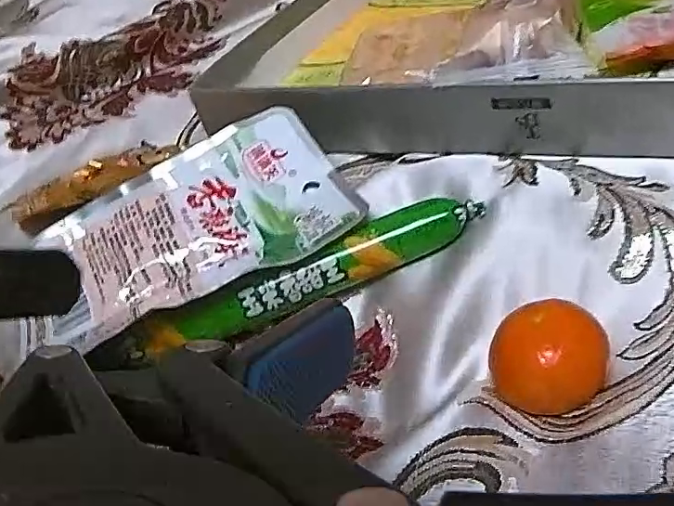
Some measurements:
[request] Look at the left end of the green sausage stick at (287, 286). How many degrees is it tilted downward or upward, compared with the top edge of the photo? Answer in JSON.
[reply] {"direction": "down", "degrees": 22}
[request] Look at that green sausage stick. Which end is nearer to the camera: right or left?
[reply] Right.
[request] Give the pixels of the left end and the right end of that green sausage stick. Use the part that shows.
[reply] (91, 364) and (485, 206)
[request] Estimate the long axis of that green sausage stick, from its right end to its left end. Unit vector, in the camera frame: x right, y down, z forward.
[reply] [-0.92, 0.38, 0.10]
